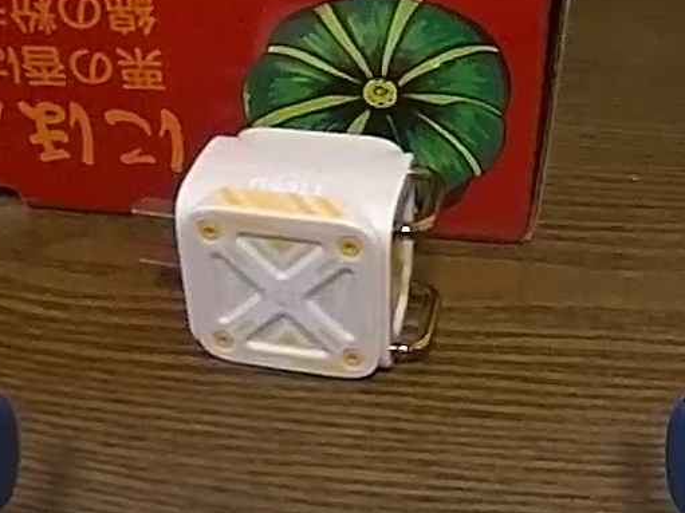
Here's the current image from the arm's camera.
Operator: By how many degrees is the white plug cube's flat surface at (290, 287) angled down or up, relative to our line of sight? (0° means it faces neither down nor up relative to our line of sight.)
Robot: Down by 37°.
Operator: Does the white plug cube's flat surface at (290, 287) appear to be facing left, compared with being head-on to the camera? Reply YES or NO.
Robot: YES
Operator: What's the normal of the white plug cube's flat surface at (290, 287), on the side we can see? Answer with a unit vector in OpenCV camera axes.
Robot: x=-0.22, y=0.56, z=-0.80
